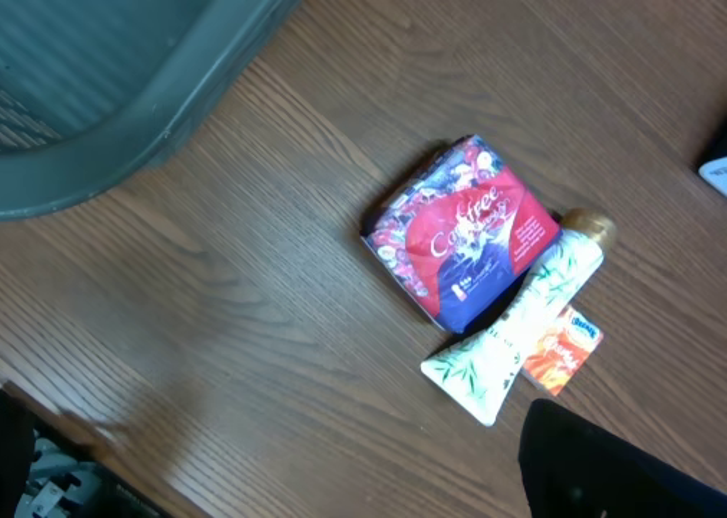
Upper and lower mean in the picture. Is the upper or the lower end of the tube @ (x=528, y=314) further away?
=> the upper end
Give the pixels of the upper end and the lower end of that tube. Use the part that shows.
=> (x=609, y=218) and (x=455, y=400)
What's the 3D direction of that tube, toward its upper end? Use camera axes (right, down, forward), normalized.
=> x=0.65, y=-0.74, z=0.18
